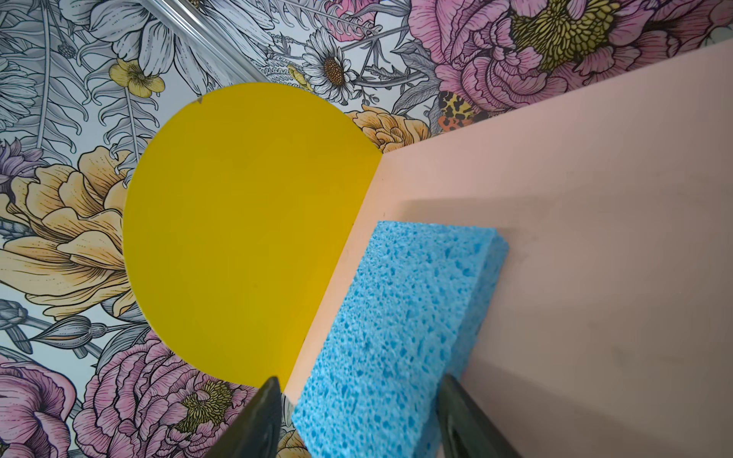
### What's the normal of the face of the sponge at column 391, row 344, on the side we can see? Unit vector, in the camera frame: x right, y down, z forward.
(-0.62, -0.48, -0.62)

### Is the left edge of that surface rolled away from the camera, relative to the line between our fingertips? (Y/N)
Y

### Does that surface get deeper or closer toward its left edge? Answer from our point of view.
Deeper.

